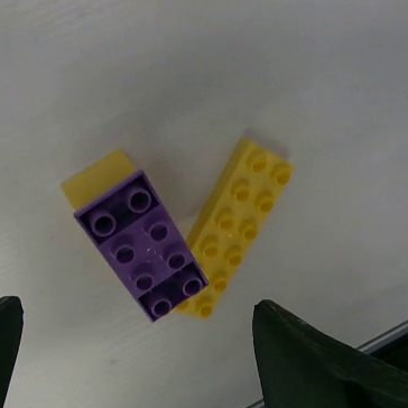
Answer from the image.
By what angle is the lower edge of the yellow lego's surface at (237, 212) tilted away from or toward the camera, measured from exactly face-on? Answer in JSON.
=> {"direction": "away", "degrees": 21}
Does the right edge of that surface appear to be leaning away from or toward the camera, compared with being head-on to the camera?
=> away
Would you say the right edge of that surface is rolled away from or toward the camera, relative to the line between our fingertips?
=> away
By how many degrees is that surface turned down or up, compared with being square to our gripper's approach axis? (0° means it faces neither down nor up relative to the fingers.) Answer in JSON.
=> {"direction": "up", "degrees": 25}
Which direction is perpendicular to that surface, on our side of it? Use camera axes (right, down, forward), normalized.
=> (0.37, 0.31, -0.88)
